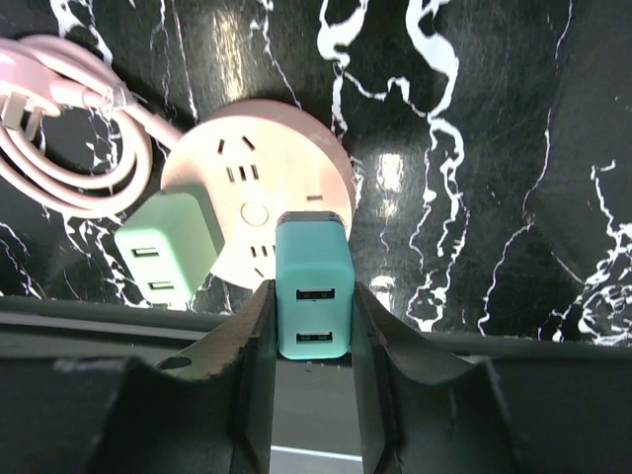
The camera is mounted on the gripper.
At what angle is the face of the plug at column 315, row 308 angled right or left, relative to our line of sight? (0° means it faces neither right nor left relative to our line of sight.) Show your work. Normal (right, down, forward): (0.05, 0.34, -0.94)
Result: right by 4 degrees
